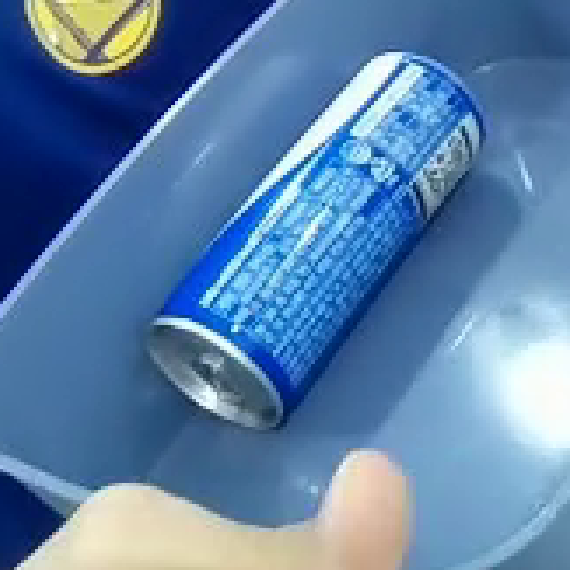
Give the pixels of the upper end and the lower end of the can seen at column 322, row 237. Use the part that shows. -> column 450, row 73 and column 201, row 406
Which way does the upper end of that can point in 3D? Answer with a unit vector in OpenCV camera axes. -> [0.52, -0.74, 0.43]
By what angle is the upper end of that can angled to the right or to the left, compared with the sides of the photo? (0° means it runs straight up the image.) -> 37 deg right
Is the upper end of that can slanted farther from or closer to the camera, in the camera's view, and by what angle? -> 29 deg farther
